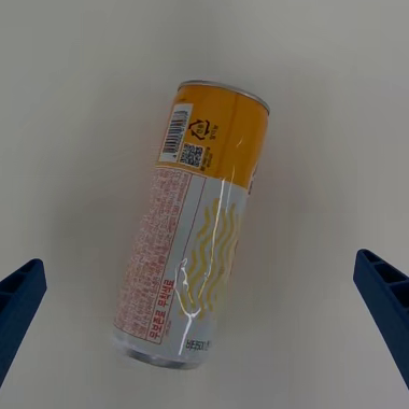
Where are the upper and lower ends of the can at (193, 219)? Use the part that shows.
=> (230, 87) and (153, 364)
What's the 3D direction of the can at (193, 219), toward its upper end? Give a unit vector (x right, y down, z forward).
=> [0.27, -0.96, 0.07]
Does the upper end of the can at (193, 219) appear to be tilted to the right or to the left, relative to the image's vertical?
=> Right
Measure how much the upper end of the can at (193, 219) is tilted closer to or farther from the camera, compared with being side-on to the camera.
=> Farther by 2 degrees
